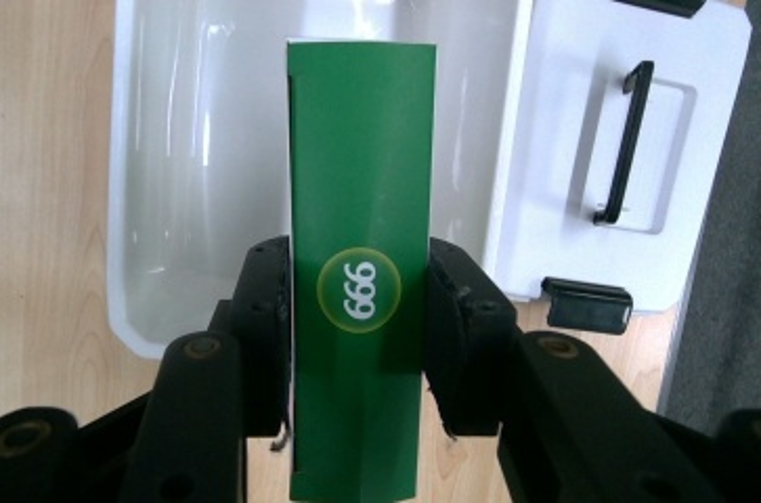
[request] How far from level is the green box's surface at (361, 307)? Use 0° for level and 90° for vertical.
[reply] 5 degrees
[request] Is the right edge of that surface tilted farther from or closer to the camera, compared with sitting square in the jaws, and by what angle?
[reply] 1 degree farther
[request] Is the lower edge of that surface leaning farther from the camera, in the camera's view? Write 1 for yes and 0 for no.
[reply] 1
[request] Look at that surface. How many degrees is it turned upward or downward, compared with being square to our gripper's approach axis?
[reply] 8 degrees up
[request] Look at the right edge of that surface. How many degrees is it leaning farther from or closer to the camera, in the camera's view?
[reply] 7 degrees farther
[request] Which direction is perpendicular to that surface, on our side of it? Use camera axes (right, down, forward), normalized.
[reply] x=0.17, y=0.17, z=-0.97
